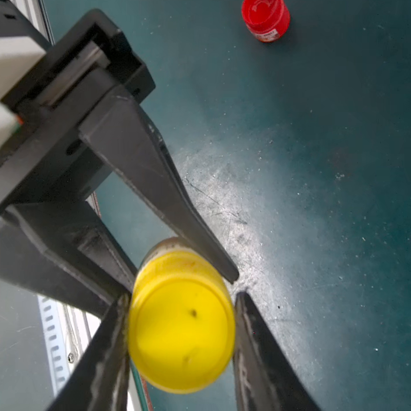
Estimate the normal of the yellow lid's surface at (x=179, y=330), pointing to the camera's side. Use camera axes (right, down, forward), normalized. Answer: x=0.13, y=0.13, z=-0.98
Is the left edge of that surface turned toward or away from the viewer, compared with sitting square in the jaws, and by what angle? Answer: 2° toward
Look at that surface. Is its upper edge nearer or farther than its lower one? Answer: nearer
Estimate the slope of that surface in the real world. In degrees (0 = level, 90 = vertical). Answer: 35°
